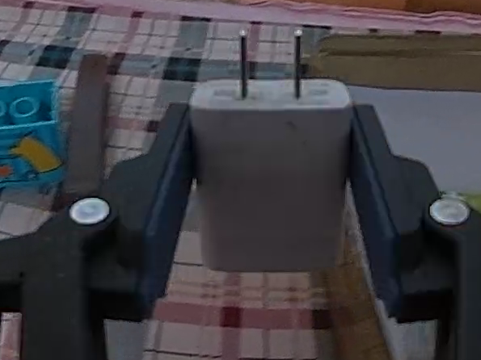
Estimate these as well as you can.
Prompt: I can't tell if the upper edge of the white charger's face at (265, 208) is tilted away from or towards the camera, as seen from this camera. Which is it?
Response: Towards the camera.

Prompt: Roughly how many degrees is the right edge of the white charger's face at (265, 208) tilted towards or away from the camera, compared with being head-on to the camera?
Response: Towards the camera by 2°.

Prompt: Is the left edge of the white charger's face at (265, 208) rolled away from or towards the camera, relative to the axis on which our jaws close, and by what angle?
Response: Away from the camera by 2°.

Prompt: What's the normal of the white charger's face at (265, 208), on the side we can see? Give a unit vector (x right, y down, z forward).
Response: (-0.08, 0.59, -0.80)

